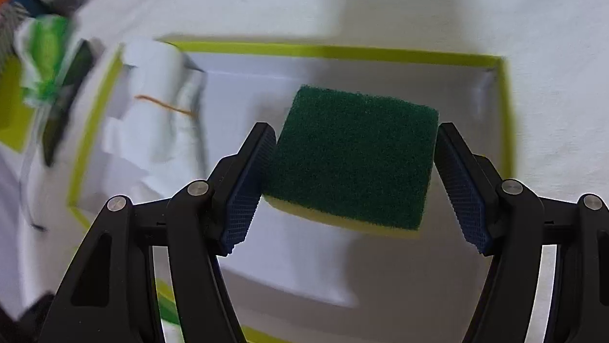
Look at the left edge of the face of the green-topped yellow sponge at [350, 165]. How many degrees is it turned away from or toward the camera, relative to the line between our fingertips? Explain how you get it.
Normal (right, down, forward): x=-0.24, y=-0.26, z=-0.94
Line between the fingertips: x=0.99, y=0.03, z=-0.15
Result: away from the camera by 6°
